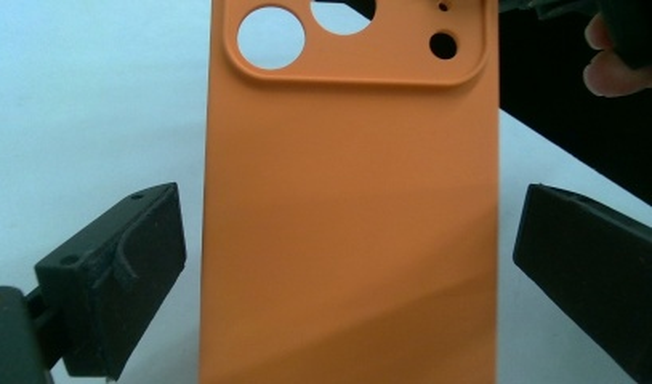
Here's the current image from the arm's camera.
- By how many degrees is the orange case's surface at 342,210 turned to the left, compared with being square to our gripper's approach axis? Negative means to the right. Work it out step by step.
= Normal (right, down, forward): x=0.08, y=-0.03, z=-1.00
Fingers: x=-0.04, y=-0.32, z=0.95
Result: -2
